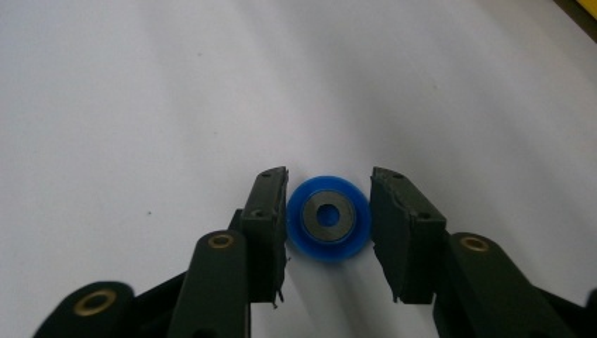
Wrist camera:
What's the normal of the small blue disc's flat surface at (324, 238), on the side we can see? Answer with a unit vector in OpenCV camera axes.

[-0.03, -0.23, -0.97]

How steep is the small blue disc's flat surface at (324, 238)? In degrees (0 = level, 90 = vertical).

7°

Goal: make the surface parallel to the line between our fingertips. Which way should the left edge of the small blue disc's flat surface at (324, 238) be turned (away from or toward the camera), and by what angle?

Turn it 2° toward the camera

